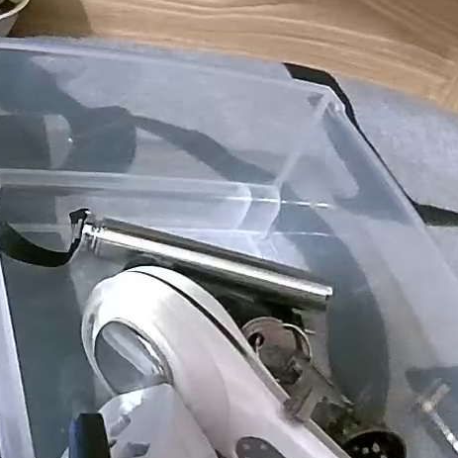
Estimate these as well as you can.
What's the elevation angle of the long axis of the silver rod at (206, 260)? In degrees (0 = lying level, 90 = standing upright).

8 degrees

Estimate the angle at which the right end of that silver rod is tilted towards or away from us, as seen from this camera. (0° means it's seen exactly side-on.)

5 degrees away from us

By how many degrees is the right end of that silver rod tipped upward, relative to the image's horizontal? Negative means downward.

-15

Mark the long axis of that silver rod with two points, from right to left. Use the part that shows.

(332, 295) and (79, 227)

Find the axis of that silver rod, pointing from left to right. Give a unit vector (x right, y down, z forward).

[0.96, 0.25, 0.10]

